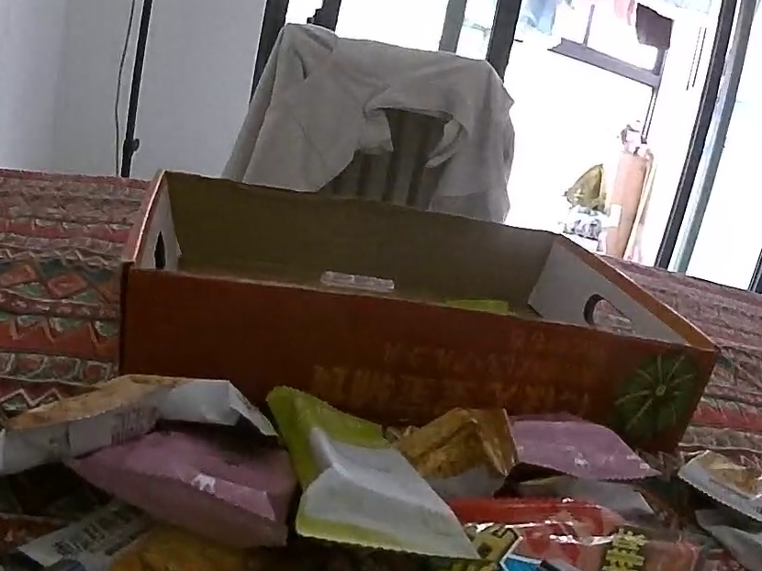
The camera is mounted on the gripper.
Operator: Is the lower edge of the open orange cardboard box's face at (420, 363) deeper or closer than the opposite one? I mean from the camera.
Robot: deeper
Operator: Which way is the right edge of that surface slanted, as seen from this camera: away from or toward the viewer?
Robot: away from the viewer
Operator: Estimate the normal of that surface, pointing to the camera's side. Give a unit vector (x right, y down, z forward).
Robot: [0.22, 0.37, -0.90]
